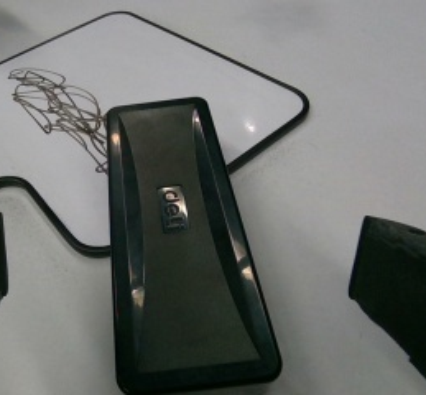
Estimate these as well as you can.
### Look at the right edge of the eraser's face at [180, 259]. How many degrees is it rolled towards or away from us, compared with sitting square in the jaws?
8° towards.

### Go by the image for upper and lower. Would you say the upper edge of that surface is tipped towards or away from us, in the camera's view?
Away.

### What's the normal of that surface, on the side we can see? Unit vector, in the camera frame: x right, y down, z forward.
[0.03, -0.58, -0.81]

